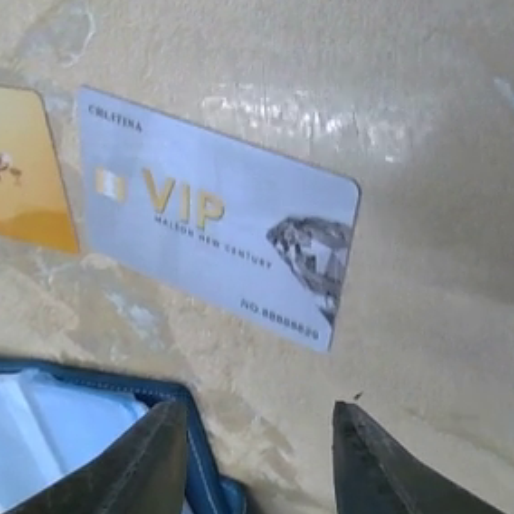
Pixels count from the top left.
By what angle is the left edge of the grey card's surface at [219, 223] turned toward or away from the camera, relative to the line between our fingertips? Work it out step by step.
Normal (right, down, forward): x=-0.51, y=0.46, z=-0.73
Line between the fingertips: x=1.00, y=0.00, z=-0.01
Result: 30° away
